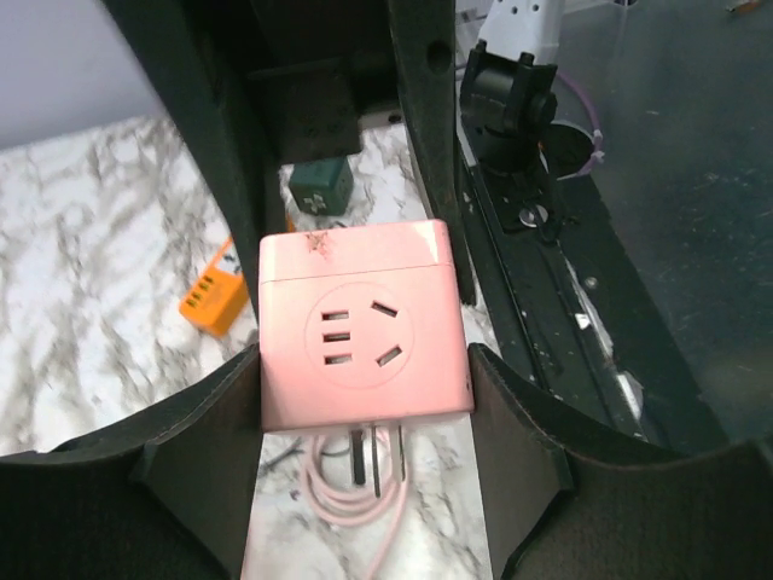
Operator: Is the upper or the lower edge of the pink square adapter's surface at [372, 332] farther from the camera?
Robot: Upper.
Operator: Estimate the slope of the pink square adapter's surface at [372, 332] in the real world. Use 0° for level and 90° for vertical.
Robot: 13 degrees.
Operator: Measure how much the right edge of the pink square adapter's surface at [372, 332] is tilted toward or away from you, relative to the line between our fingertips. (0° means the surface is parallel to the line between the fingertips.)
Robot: 0 degrees.
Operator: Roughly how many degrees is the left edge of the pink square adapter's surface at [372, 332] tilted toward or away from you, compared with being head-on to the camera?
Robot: Away by 2 degrees.
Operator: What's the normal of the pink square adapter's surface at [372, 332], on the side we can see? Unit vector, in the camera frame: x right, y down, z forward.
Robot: (-0.01, -0.35, -0.94)
